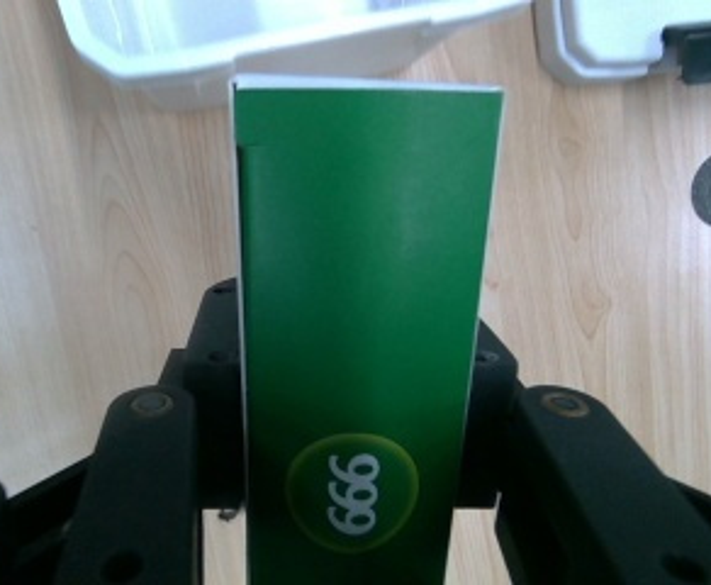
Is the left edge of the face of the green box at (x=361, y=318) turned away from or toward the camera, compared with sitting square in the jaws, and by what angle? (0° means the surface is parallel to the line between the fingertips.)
1° away
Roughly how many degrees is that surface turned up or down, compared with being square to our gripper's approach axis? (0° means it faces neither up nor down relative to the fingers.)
1° down
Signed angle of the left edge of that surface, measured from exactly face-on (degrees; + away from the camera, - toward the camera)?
-8
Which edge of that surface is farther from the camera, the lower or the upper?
lower
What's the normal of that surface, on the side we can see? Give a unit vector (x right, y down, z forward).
x=0.12, y=0.31, z=-0.95
